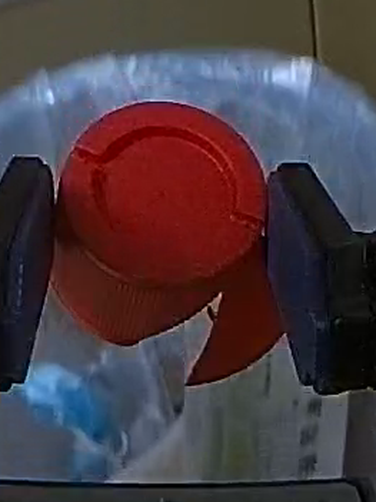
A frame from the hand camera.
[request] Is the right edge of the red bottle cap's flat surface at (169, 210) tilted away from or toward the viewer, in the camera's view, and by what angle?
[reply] 0°.
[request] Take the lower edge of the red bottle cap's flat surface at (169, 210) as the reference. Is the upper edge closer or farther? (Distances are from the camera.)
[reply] Farther.
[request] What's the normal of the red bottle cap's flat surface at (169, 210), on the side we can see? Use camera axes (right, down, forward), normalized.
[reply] x=0.02, y=-0.13, z=-0.99
